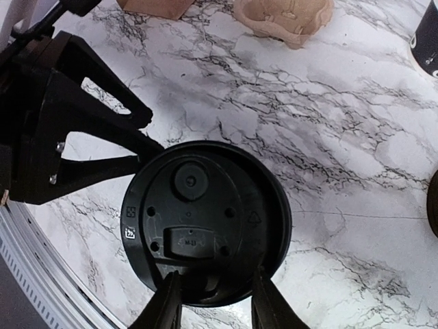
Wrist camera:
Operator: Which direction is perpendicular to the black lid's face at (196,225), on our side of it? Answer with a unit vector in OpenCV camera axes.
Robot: (-0.13, -0.30, -0.95)
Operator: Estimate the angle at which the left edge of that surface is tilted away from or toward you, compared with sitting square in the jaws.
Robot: 9° away.
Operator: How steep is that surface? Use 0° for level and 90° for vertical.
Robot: 7°.
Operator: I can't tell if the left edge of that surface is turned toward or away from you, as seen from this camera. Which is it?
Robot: Away.
